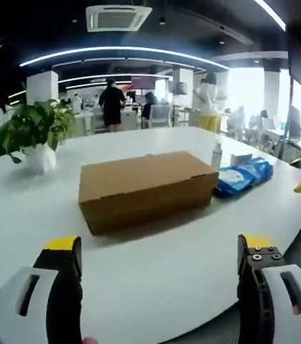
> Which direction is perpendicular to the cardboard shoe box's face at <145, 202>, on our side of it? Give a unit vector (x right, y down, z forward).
(0.35, 0.46, -0.82)
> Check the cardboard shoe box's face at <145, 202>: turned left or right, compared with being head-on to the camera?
right
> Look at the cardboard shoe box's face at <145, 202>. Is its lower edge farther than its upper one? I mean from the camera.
yes
